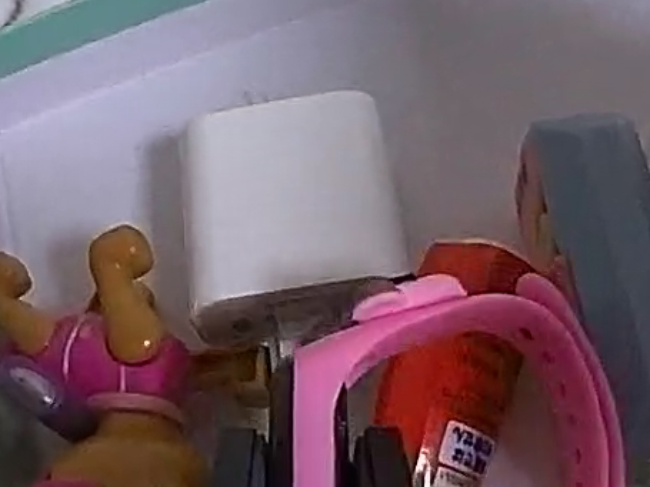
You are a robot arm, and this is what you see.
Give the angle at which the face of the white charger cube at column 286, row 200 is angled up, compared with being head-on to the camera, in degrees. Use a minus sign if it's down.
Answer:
29
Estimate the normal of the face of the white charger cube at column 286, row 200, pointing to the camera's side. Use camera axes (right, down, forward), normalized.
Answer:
[-0.08, -0.44, -0.90]
